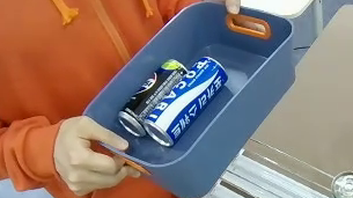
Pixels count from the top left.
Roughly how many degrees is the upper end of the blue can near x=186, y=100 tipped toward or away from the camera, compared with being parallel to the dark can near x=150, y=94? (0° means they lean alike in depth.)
Away from the camera by 3°
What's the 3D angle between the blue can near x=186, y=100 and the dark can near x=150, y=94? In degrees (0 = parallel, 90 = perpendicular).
3°
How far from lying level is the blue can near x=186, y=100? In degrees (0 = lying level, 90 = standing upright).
1°
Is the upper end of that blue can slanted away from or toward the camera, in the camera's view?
Away from the camera
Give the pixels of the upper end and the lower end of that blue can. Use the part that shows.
x=220, y=64 and x=153, y=138
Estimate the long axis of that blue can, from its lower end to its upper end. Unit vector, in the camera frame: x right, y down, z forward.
[0.62, -0.68, 0.39]
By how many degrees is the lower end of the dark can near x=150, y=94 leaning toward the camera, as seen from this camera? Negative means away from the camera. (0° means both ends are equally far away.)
18
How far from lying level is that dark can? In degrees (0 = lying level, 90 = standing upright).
2°
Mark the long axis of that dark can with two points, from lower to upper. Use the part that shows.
x=122, y=127 and x=179, y=62
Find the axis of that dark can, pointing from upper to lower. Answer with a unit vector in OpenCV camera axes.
[-0.62, 0.71, -0.34]
